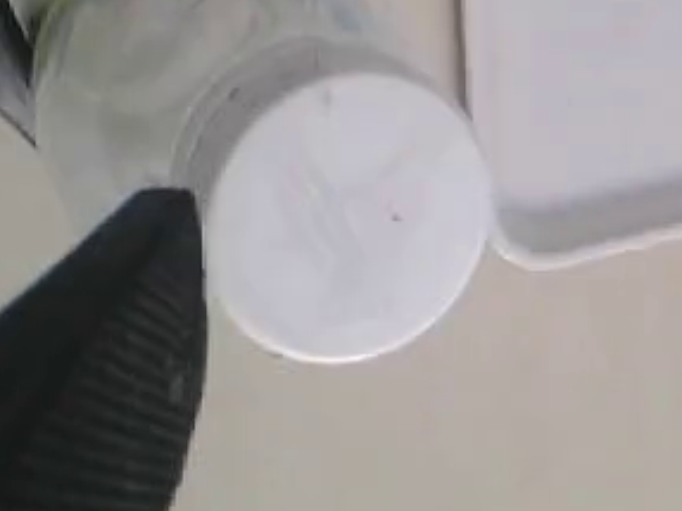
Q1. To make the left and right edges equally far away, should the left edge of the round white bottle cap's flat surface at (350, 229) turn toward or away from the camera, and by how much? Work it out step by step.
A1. Normal (right, down, forward): (0.36, 0.24, -0.90)
Result: turn it 22° away from the camera

